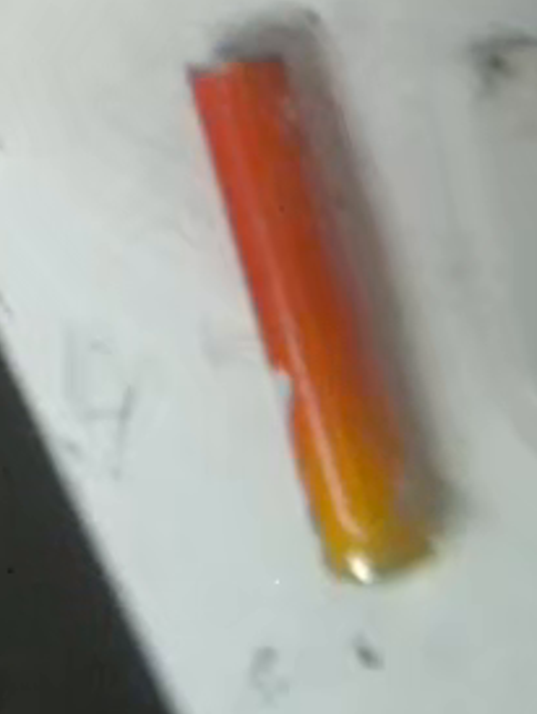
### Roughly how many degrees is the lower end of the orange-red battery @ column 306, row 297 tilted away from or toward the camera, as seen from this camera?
Toward by 3°

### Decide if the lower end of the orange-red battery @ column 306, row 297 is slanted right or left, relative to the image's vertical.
Right

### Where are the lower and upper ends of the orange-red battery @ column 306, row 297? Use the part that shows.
column 385, row 576 and column 237, row 51

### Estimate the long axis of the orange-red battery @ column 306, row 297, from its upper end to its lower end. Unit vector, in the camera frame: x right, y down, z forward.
[0.23, 0.97, -0.03]

